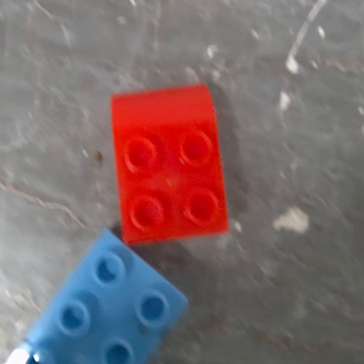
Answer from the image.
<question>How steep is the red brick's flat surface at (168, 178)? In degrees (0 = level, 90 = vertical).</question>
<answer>1 degree</answer>
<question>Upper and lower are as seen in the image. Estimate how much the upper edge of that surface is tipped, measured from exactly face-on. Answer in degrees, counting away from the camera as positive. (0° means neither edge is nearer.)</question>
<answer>5</answer>
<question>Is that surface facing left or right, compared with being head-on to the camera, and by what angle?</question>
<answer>Right by 3 degrees</answer>
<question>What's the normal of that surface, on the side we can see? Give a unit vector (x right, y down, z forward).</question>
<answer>x=0.09, y=-0.07, z=-0.99</answer>
